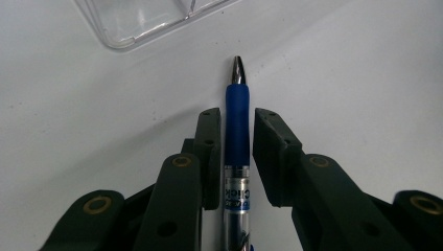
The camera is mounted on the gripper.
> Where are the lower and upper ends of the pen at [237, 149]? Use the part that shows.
[236, 250] and [237, 56]
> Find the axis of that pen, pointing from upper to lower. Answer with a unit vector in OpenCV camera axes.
x=-0.02, y=0.99, z=-0.13
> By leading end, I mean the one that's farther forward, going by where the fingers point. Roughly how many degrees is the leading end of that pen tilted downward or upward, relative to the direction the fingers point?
Up by 65 degrees
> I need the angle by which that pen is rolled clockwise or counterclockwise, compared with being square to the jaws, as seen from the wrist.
CW by 1 degree
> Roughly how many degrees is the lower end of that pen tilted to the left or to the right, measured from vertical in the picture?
0 degrees
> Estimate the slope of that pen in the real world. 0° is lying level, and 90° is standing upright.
1 degree
